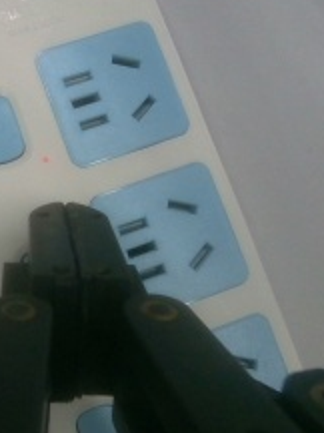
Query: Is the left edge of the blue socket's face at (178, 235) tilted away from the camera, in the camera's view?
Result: no
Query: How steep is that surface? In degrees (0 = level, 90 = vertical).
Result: 1 degree
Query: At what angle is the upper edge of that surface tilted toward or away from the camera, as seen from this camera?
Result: 4 degrees away
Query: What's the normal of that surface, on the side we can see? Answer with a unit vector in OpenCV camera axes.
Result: [0.34, -0.10, -0.93]
